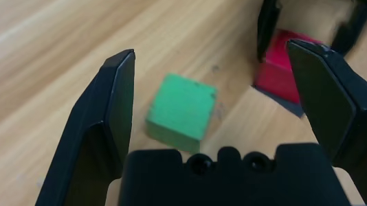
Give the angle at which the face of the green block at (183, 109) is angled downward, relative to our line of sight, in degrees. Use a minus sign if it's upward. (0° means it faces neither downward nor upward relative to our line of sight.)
-23
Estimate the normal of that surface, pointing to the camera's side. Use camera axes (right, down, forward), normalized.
[0.02, -0.40, -0.91]
